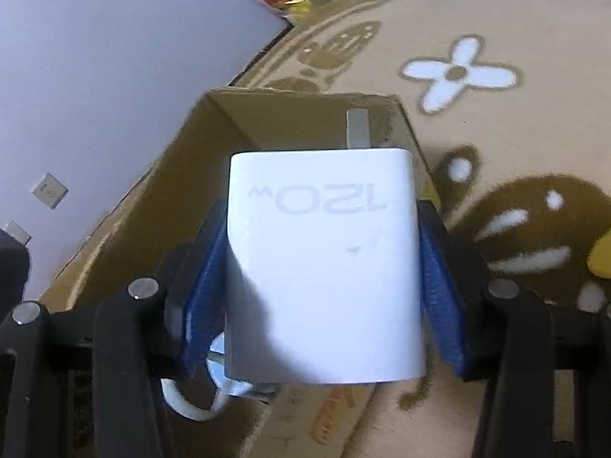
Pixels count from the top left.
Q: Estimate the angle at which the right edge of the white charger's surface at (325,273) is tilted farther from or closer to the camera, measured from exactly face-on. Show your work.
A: Normal (right, down, forward): [-0.05, -0.15, -0.99]
Result: 0 degrees
